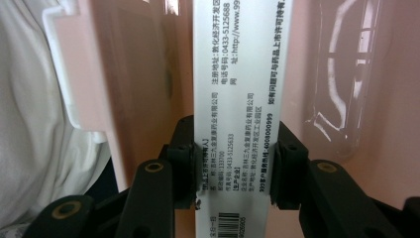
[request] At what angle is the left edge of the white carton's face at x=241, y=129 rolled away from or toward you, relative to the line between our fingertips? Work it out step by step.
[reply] Normal (right, down, forward): (-0.01, 0.28, -0.96)
Line between the fingertips: (1.00, 0.01, 0.01)
Result: 1° away.
